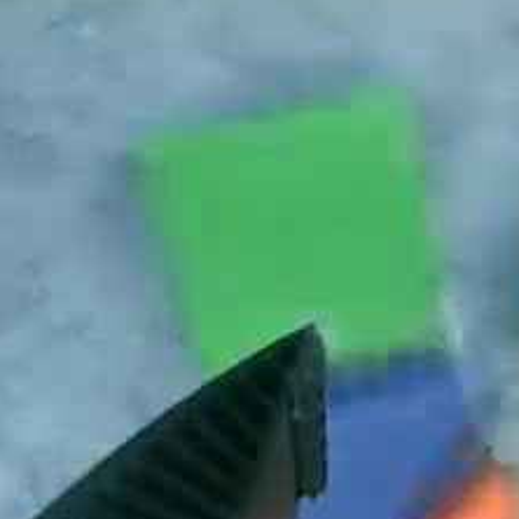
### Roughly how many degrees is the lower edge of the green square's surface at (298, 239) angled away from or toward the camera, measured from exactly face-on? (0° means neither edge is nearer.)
Away by 19 deg.

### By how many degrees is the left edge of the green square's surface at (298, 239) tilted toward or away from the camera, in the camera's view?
Away by 7 deg.

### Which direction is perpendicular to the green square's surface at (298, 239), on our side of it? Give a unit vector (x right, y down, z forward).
(-0.14, 0.34, -0.93)

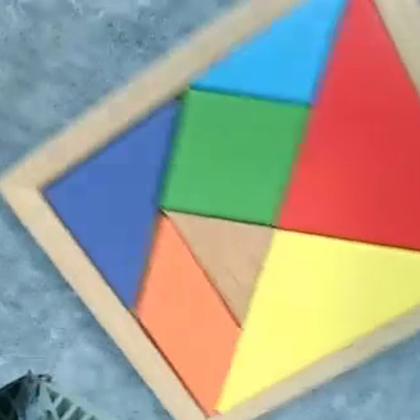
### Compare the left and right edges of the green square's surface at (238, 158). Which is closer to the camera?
Left.

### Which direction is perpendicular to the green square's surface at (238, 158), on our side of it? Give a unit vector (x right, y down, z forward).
(0.17, 0.24, -0.96)

